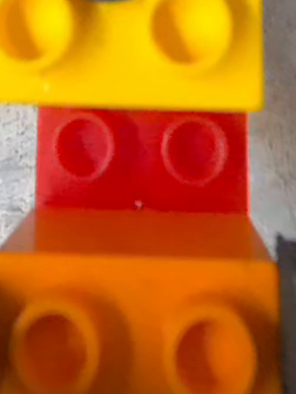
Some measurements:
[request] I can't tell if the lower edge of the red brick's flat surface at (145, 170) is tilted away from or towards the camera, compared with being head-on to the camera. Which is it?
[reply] Away from the camera.
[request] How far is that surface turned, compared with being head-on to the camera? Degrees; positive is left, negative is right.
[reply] 0
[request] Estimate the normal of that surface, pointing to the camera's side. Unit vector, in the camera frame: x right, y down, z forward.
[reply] [0.00, 0.35, -0.94]
